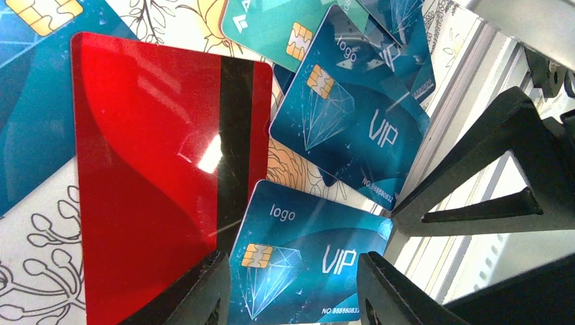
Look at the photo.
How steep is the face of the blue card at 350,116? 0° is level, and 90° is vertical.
1°
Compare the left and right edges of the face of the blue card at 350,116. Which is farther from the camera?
the right edge
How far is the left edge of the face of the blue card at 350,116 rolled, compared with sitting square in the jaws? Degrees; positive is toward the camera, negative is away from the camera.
36
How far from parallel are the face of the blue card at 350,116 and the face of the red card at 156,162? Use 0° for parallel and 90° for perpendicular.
1°
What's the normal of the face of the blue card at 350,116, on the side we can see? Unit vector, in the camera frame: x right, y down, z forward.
x=0.57, y=0.17, z=-0.80
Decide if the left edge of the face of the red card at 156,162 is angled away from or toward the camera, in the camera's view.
toward the camera
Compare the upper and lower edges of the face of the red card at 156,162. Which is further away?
the lower edge
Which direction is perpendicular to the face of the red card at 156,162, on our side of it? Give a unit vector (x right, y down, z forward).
x=0.56, y=0.18, z=-0.81
